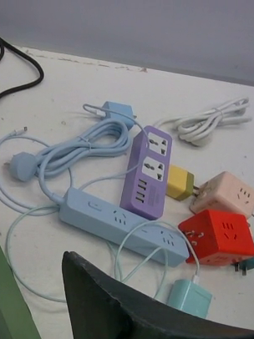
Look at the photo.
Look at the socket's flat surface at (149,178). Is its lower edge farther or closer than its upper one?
closer
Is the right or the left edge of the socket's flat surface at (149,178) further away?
the right edge
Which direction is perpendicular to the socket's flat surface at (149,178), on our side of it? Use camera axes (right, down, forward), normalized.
[0.51, -0.50, -0.70]
